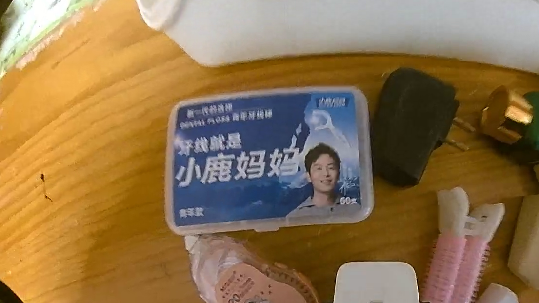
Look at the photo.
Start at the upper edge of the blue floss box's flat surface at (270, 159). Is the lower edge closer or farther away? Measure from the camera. Closer
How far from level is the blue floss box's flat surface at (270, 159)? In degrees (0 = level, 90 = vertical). 2 degrees
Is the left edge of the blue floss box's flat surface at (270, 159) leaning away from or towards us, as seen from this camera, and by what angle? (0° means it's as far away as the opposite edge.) Away by 9 degrees
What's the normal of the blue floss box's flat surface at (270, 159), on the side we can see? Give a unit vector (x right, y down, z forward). (-0.15, -0.22, -0.96)
